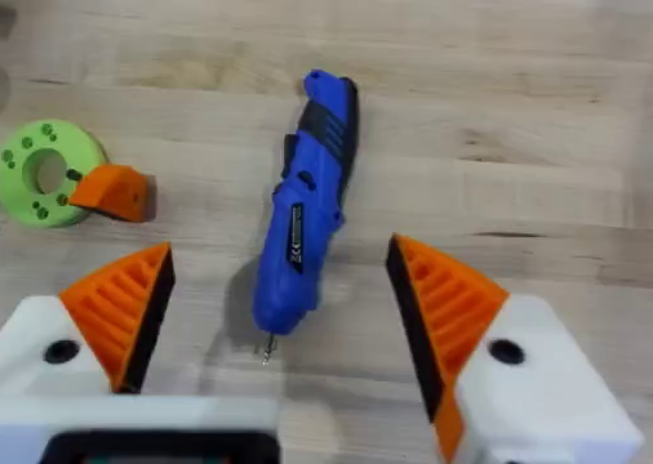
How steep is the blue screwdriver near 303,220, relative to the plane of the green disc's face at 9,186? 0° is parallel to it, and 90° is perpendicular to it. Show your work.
Ends: upper 342,74; lower 266,363
Axis, lower to upper (right, down, forward): x=0.24, y=-0.96, z=0.16
Other normal: x=0.06, y=-0.10, z=-0.99
Result: 3°
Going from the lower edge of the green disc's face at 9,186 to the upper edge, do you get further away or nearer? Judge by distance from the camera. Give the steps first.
Normal (right, down, forward): x=0.06, y=-0.10, z=-0.99
Result: further away
